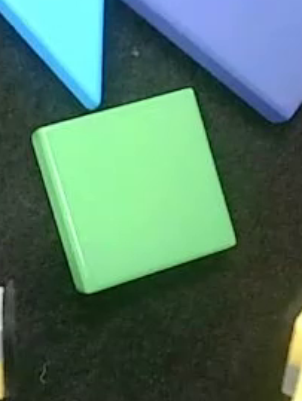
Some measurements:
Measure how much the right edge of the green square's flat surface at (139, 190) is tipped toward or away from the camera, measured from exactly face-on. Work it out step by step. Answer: Normal (right, down, forward): (0.31, -0.01, -0.95)
Result: 17 degrees away
